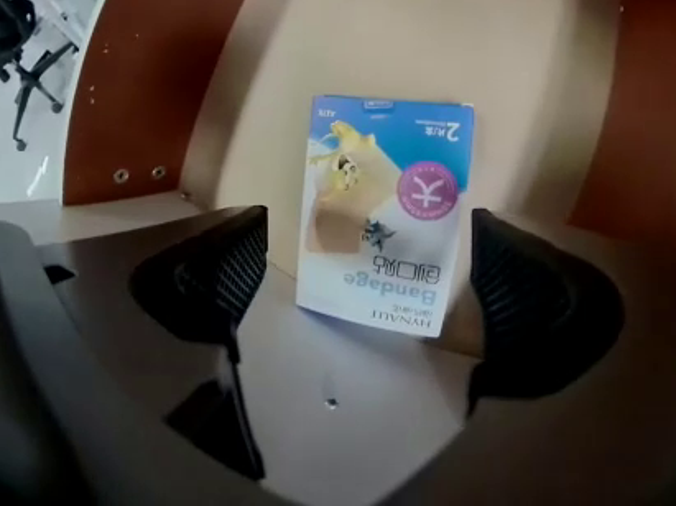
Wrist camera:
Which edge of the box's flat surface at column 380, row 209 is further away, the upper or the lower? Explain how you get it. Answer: Normal (right, down, forward): (-0.33, 0.43, -0.84)
Result: Lower
